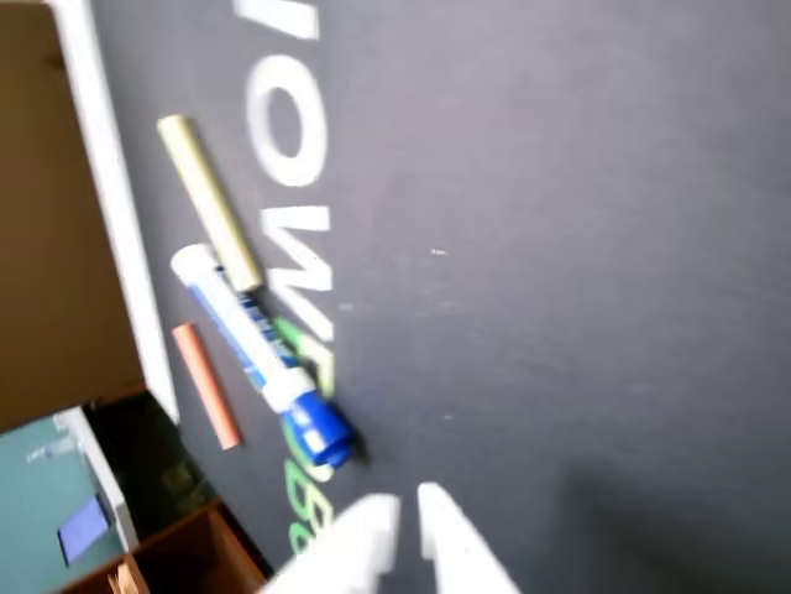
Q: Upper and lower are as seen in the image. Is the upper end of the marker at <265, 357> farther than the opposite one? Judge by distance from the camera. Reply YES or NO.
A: YES
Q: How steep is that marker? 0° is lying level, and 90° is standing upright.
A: 1°.
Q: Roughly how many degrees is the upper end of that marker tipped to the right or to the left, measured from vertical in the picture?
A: 37° to the left.
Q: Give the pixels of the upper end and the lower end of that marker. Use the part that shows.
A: <182, 248> and <343, 462>
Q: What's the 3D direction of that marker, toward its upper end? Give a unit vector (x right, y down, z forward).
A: [-0.65, -0.64, 0.41]
